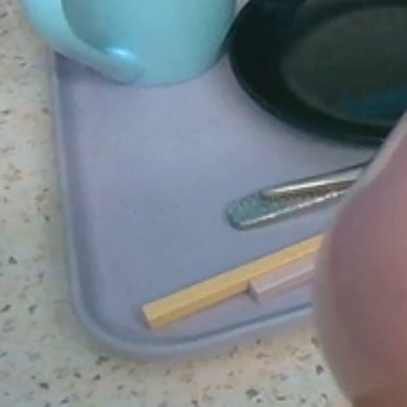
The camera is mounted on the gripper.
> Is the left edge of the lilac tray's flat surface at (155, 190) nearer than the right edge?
No
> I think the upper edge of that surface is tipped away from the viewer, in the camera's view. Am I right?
Yes
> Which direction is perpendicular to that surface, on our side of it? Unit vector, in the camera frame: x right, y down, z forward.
(-0.15, -0.68, -0.72)
